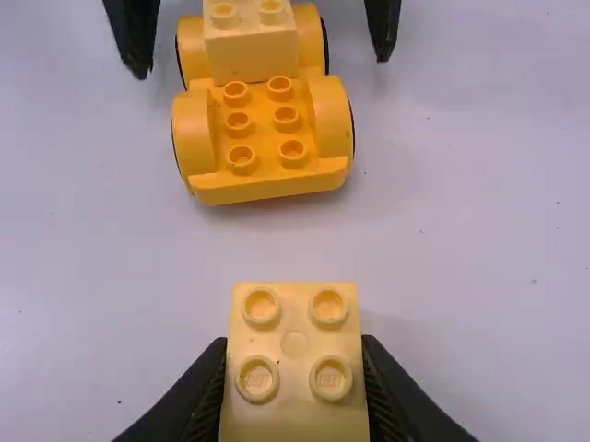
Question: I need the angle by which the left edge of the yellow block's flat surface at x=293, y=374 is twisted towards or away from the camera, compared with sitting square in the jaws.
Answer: away by 1°

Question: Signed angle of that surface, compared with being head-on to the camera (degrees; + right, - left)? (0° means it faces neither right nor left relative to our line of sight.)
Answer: -2

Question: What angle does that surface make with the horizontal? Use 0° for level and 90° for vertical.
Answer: 1°

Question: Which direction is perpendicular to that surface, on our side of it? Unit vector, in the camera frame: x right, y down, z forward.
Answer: (-0.03, -0.51, -0.86)

